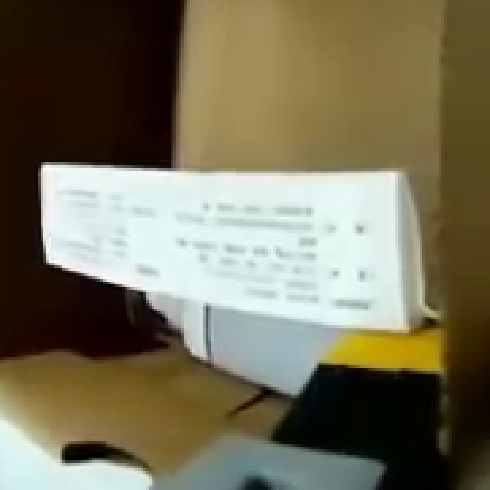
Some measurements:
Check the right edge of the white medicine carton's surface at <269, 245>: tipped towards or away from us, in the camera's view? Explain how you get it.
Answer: Normal (right, down, forward): [-0.63, 0.09, -0.77]
Result: towards
